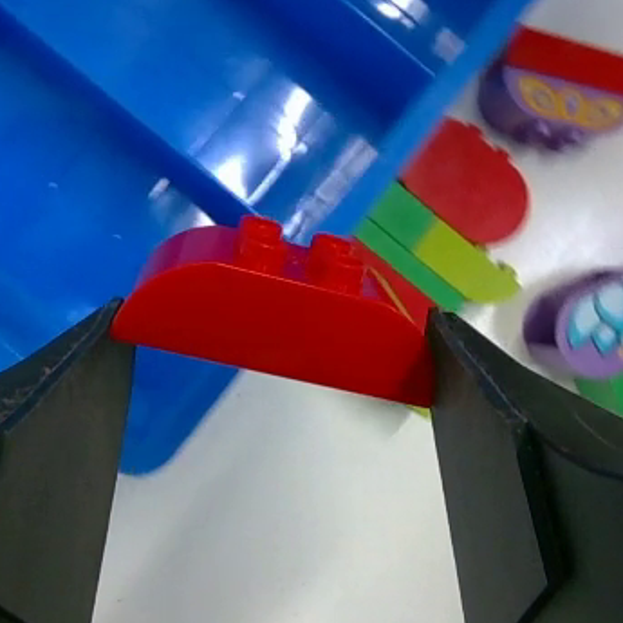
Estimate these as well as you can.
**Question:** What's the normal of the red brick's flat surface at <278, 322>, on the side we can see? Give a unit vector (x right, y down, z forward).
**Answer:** (0.06, 0.38, -0.92)

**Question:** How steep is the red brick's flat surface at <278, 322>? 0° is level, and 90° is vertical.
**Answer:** 21 degrees

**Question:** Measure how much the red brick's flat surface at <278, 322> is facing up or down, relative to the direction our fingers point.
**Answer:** up by 34 degrees

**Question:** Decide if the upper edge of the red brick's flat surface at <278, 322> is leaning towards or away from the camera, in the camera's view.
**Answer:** towards the camera

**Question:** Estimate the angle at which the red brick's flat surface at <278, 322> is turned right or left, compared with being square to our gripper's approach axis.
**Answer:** right by 4 degrees

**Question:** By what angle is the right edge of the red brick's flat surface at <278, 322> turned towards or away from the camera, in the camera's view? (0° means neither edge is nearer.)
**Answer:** away from the camera by 1 degree

